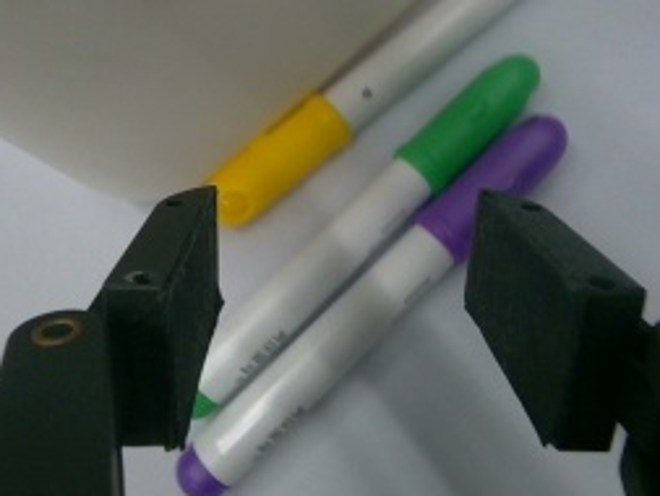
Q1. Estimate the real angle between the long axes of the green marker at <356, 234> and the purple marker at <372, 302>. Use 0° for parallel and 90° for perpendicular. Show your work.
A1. Ends: right <531, 59>; left <184, 405>
Axis, left to right (right, down, forward): x=0.71, y=-0.70, z=0.07
Other ends: upper <550, 117>; lower <186, 493>
Other axis, lower to upper: x=0.70, y=-0.71, z=0.07
Result: 1 deg

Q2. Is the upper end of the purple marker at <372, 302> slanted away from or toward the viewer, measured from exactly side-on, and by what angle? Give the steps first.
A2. Ends: upper <550, 117>; lower <186, 493>
Axis, lower to upper (right, down, forward): x=0.70, y=-0.71, z=0.07
Result: away by 4 deg

